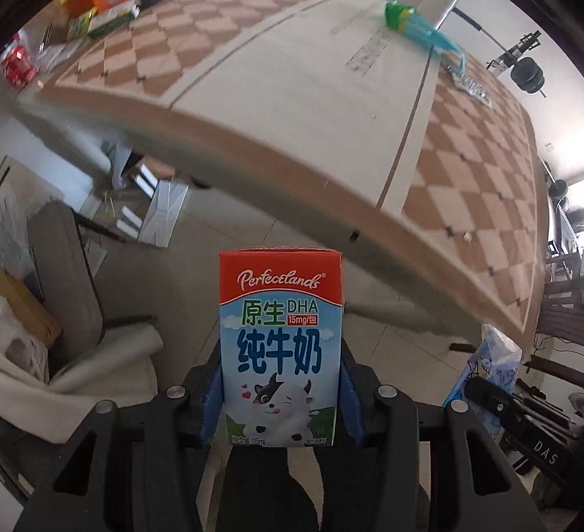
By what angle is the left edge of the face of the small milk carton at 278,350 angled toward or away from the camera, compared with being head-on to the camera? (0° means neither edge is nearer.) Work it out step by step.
Normal (right, down, forward): (0.06, -0.07, -1.00)
Result: 0°
